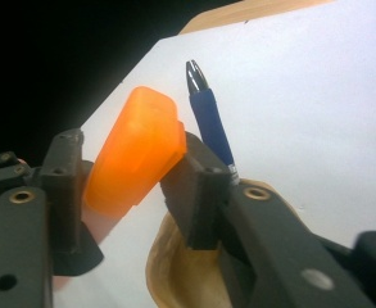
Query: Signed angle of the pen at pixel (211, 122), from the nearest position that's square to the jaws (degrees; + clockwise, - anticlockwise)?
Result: -24
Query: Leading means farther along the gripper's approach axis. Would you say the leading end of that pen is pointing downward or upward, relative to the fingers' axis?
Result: Up.
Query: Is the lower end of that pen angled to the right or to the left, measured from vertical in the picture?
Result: Right.
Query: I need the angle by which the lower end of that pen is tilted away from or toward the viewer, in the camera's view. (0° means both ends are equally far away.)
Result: 4 degrees away.
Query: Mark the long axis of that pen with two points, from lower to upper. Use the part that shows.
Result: (235, 184) and (186, 62)
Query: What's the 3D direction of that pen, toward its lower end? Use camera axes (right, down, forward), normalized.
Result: (0.36, 0.92, 0.13)
